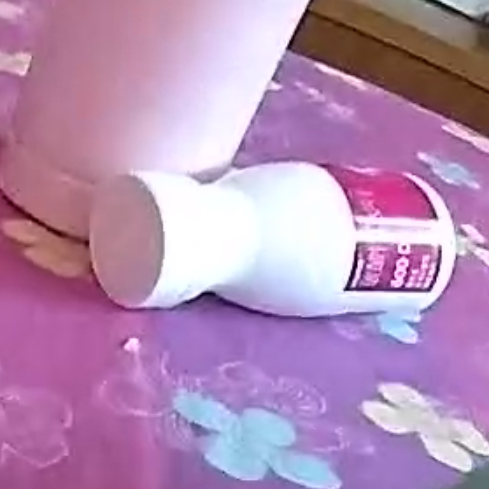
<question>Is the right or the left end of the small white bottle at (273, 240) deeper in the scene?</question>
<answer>Right.</answer>
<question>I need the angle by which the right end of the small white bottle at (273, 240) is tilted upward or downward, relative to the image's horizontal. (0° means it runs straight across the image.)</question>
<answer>0 degrees.</answer>
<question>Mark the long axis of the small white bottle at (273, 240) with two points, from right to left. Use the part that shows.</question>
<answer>(458, 247) and (88, 244)</answer>
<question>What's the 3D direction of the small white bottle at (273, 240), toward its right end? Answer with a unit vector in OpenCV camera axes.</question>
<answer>x=0.86, y=-0.02, z=0.50</answer>
